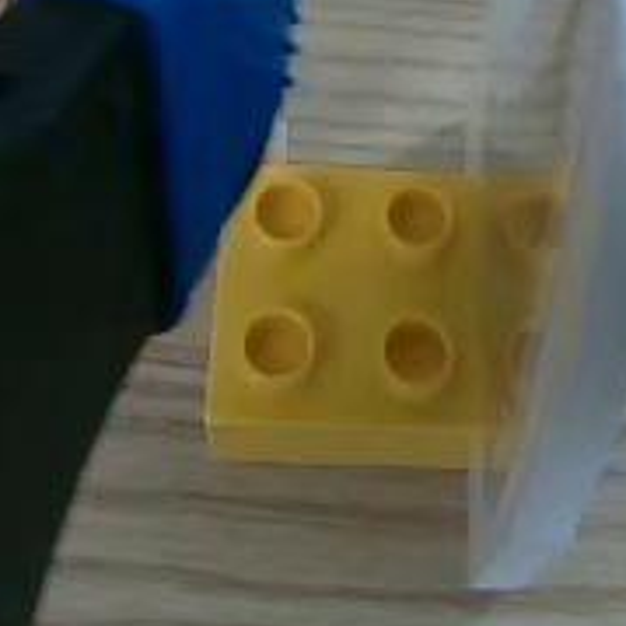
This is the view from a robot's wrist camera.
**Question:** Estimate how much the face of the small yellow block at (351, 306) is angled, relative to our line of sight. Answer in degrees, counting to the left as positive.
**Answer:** -4

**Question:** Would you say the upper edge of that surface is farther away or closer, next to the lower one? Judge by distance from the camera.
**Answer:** Farther away

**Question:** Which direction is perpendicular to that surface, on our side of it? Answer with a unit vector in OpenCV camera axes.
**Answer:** (0.04, -0.22, -0.98)

